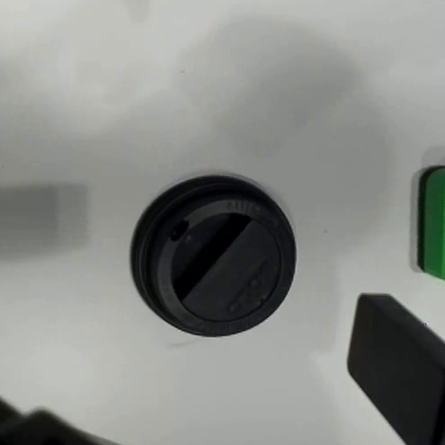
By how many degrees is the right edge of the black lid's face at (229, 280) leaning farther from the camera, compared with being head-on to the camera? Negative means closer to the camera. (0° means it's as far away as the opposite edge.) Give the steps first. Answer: Normal (right, down, forward): (0.38, 0.20, -0.90)
Result: 24
